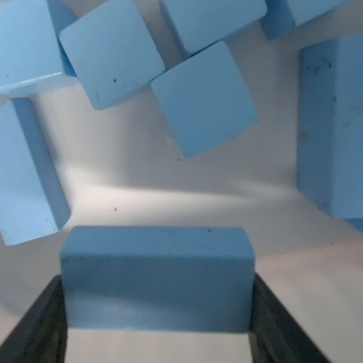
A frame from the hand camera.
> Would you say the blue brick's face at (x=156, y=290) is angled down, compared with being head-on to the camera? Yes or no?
yes
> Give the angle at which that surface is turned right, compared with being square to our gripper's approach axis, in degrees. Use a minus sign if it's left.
-4
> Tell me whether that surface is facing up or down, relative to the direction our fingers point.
up
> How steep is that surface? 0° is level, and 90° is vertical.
2 degrees
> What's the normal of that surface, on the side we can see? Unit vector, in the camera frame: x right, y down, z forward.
x=0.04, y=0.33, z=-0.94
